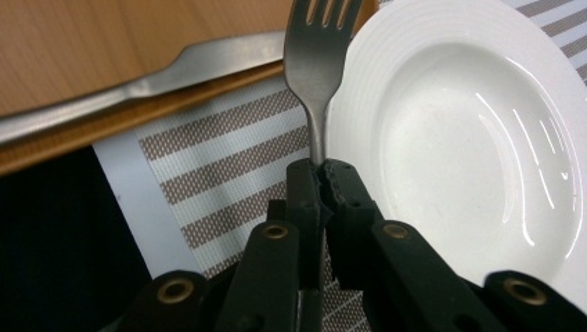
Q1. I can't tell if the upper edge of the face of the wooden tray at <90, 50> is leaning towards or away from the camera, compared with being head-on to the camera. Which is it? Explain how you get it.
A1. Normal (right, down, forward): [0.29, -0.16, -0.94]
Result: Away.

